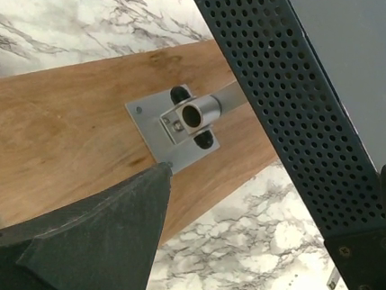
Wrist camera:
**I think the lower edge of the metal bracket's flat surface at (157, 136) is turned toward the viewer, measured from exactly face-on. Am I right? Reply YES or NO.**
YES

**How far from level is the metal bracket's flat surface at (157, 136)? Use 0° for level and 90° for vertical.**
3 degrees

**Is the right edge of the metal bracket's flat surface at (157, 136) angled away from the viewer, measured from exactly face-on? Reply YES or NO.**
YES

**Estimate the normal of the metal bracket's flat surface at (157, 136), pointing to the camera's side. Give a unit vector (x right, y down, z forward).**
[0.56, -0.30, -0.78]

